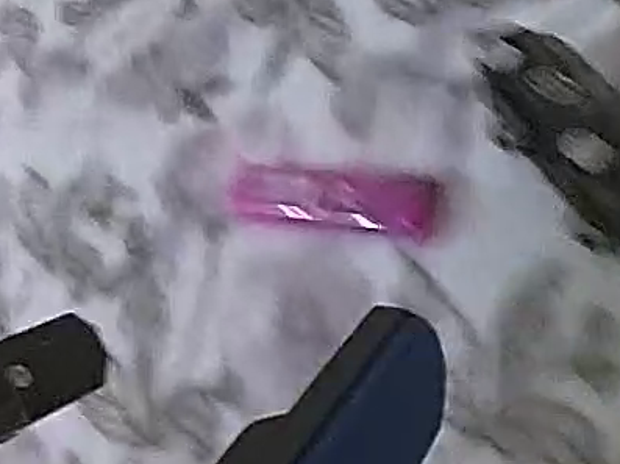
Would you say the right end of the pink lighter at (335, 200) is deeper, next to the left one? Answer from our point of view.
Nope
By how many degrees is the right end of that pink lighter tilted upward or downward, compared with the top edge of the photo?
Down by 5°
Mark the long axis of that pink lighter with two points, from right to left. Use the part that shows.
(443, 209) and (228, 189)
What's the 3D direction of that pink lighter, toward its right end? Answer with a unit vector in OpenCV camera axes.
(0.76, 0.07, -0.65)
